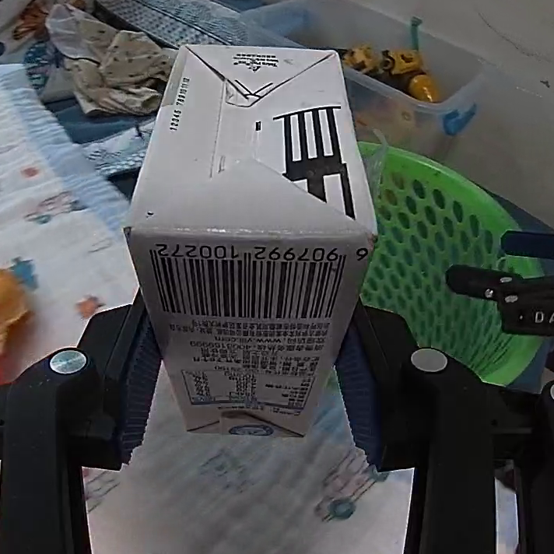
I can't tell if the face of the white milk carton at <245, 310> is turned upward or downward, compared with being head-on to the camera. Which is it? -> Down
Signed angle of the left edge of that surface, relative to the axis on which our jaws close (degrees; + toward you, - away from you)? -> -3
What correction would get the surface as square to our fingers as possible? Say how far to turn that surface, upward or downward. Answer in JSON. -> {"turn": "up", "degrees": 21}
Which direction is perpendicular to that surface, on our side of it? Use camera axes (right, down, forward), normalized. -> x=0.00, y=0.78, z=-0.62
